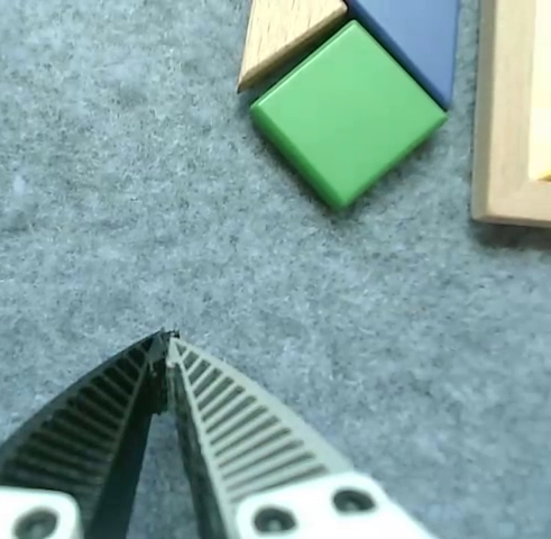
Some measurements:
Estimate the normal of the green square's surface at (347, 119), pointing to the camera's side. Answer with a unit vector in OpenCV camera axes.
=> (0.11, -0.09, -0.99)
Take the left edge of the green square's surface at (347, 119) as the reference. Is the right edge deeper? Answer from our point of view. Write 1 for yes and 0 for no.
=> 1
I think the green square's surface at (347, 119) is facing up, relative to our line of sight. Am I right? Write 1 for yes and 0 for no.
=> 1
